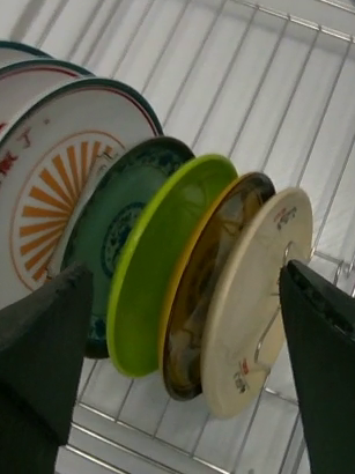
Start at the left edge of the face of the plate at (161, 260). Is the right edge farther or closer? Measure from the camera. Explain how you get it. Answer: Normal (right, down, forward): [0.82, 0.29, -0.49]
Result: farther
